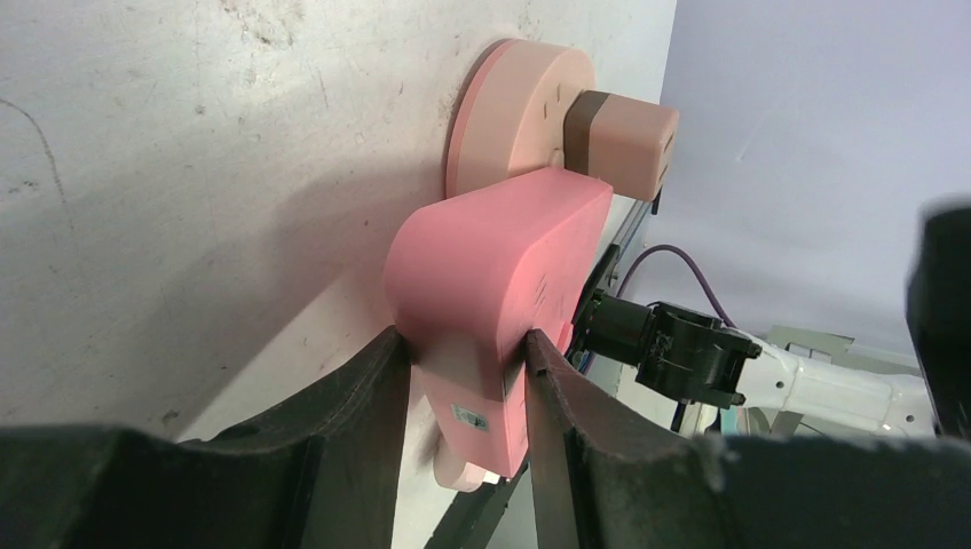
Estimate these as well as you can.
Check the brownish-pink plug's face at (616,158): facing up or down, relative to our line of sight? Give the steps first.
Normal (right, down, forward): [-0.44, 0.66, -0.62]
Result: down
